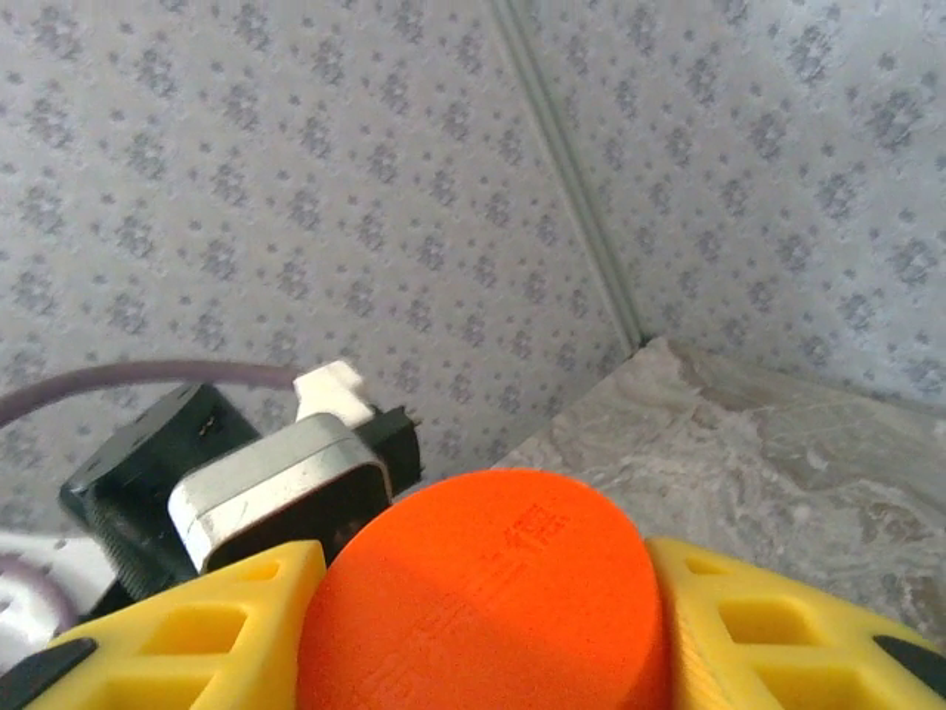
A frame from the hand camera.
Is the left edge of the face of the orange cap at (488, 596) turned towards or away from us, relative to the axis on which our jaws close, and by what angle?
Away by 5 degrees

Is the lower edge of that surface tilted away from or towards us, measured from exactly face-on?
Towards

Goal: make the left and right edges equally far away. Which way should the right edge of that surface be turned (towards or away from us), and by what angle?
Turn it away from us by 6 degrees

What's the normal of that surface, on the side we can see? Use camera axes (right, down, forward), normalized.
[-0.11, -0.83, -0.55]

